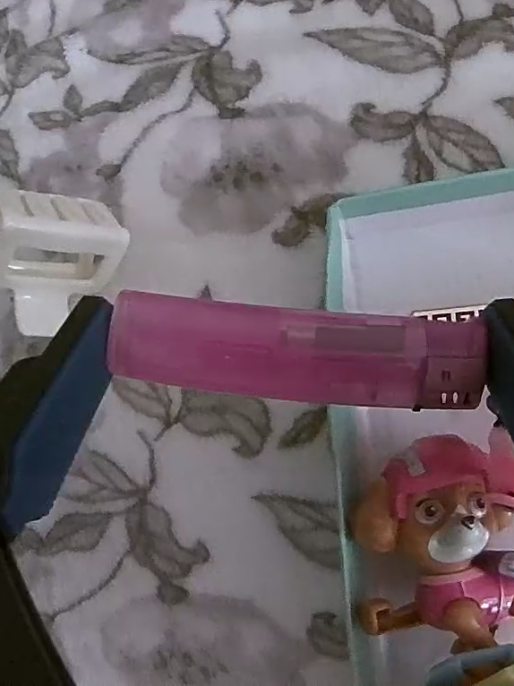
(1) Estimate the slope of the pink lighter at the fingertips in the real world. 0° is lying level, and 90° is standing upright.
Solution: 9°
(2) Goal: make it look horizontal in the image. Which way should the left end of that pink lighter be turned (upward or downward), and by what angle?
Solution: turn it 7° downward
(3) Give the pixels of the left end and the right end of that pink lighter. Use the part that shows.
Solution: [109, 328] and [486, 372]
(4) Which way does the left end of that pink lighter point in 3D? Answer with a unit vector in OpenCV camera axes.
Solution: (-0.99, -0.13, 0.09)
